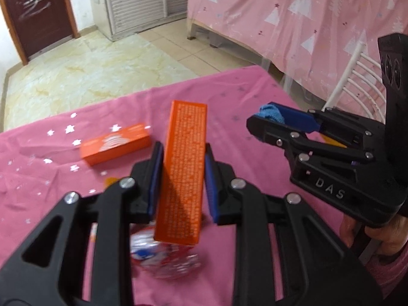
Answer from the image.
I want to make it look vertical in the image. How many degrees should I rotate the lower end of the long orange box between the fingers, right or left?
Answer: Turn it right by 6°.
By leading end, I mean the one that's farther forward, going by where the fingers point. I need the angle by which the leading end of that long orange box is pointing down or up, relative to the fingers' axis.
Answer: Up by 39°.
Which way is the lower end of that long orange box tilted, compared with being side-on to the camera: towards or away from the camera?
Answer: Towards the camera.
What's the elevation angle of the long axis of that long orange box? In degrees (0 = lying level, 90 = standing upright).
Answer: 6°.
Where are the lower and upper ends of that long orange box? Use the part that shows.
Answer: (x=174, y=245) and (x=189, y=101)
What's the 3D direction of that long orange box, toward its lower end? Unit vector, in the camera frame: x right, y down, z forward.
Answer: [-0.04, 0.93, -0.37]
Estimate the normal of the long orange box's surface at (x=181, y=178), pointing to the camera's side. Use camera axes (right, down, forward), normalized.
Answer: [0.17, -0.36, -0.92]
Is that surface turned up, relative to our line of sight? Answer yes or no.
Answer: Yes.
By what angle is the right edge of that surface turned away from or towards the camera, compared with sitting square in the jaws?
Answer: Away from the camera by 3°.
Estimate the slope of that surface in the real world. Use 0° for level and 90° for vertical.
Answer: 8°.
